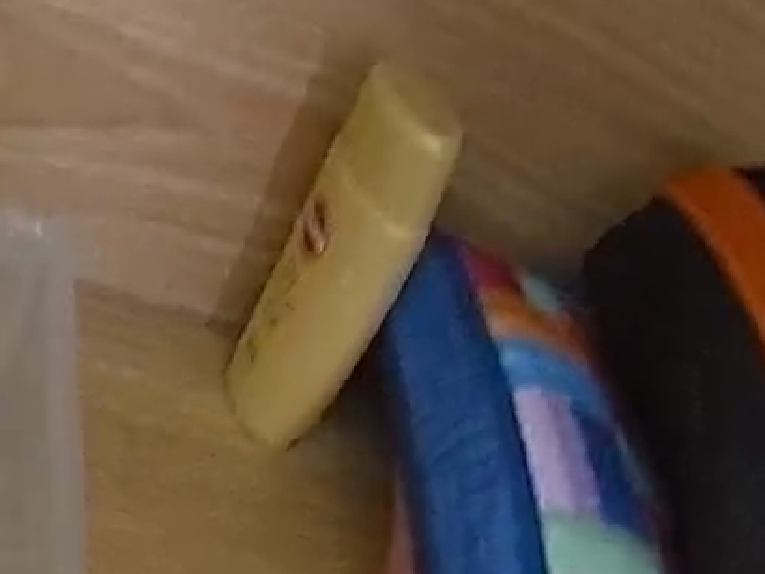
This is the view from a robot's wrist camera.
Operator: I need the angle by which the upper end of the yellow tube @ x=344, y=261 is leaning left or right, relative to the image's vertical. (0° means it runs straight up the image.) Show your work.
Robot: Ends: upper x=420, y=78; lower x=253, y=438
Result: 25° right
